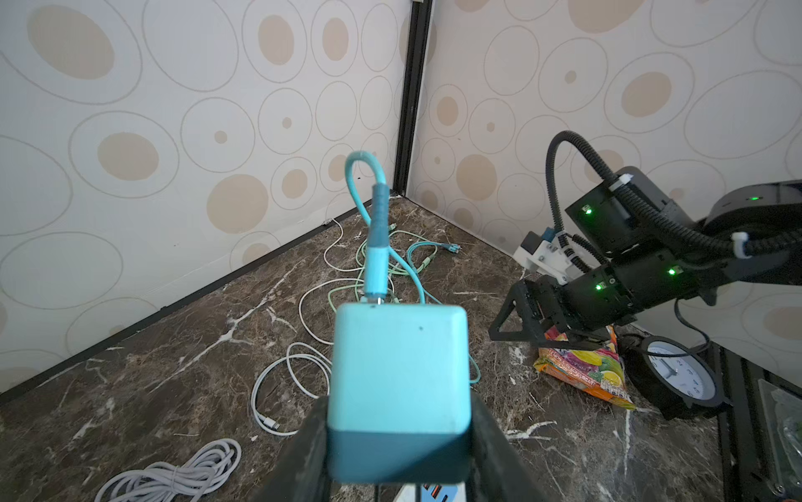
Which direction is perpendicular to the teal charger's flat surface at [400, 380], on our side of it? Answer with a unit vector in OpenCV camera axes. x=0.02, y=-0.26, z=-0.97
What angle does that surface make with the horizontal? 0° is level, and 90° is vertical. 34 deg
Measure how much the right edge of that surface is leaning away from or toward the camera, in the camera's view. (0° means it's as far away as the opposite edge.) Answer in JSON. {"direction": "away", "degrees": 1}
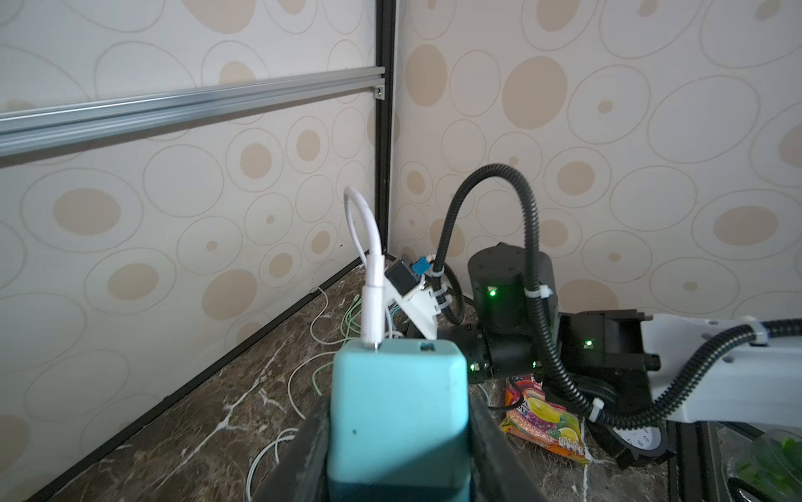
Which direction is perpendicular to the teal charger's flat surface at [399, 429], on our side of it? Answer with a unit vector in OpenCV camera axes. x=-0.03, y=-0.14, z=-0.99
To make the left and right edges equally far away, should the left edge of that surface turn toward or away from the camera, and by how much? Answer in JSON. {"turn": "toward", "degrees": 3}
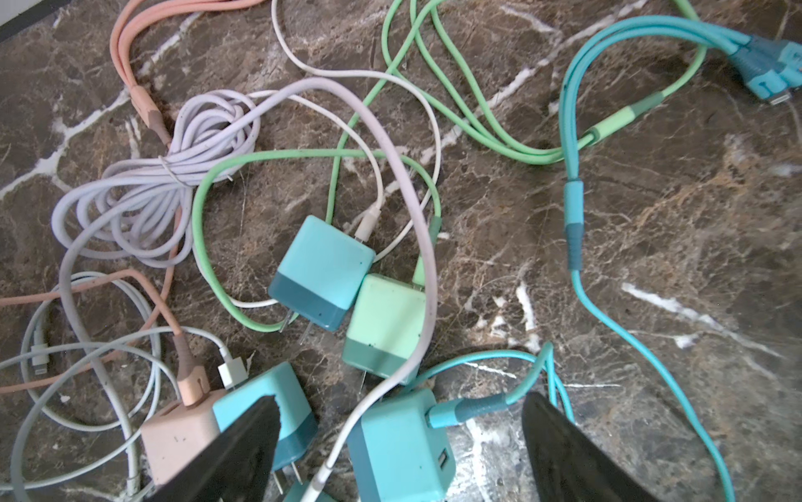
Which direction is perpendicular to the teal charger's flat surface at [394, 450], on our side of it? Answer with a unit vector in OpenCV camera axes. x=-0.39, y=-0.12, z=-0.91
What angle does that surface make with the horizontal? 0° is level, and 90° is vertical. 19 deg
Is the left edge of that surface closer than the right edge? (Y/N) N
